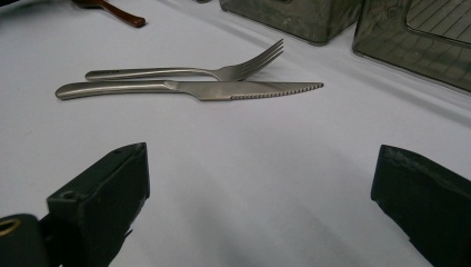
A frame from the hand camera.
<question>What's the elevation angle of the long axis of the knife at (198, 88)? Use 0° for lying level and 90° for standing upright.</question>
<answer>1°</answer>
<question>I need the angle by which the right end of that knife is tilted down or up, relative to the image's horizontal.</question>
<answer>1° down</answer>
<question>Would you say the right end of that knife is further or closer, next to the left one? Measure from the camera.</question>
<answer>closer</answer>
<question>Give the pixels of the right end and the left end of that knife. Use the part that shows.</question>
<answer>(322, 91) and (54, 86)</answer>
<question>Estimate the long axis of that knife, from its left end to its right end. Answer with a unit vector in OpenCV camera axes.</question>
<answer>(0.98, 0.05, -0.18)</answer>
